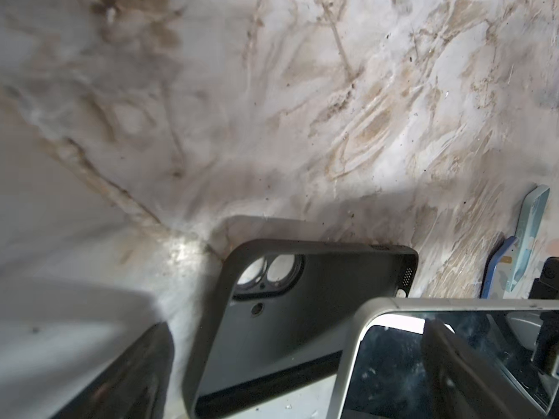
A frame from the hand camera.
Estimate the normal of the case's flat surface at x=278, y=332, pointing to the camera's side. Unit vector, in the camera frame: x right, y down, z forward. x=0.55, y=0.36, z=-0.75
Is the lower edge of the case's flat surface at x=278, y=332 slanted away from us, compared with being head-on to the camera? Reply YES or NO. YES
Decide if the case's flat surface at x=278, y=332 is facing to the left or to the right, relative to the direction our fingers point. Right
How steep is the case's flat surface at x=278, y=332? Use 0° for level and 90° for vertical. 2°
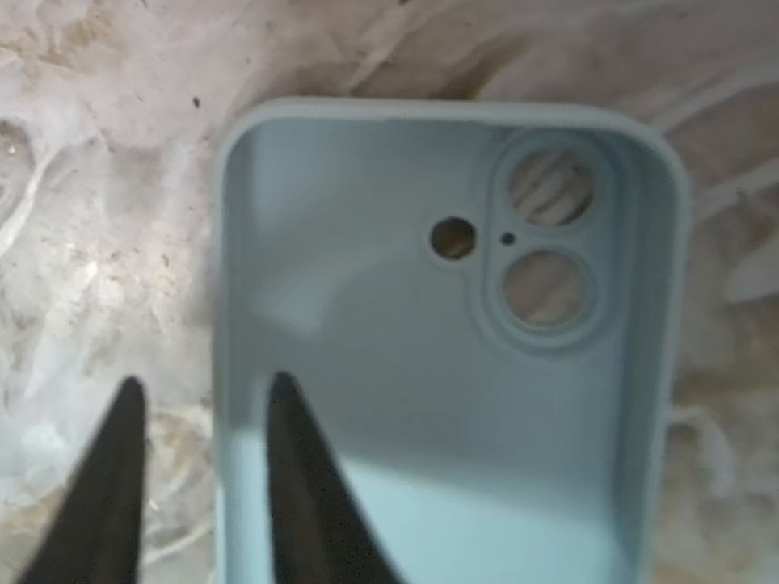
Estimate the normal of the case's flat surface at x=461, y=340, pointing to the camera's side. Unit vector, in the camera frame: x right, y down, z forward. x=0.10, y=0.42, z=-0.90
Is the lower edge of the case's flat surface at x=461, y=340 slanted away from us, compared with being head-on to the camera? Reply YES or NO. YES
